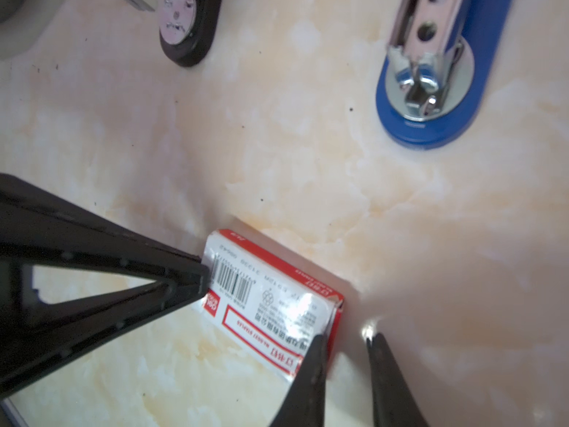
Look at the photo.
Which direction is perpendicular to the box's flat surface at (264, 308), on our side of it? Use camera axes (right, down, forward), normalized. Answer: [-0.56, -0.01, -0.83]
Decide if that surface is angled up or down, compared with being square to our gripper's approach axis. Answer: Up.
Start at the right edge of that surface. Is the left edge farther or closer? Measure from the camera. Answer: Farther.
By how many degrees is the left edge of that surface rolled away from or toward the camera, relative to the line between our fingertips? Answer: Away by 20 deg.
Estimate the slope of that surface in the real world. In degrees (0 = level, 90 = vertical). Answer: 2 deg.
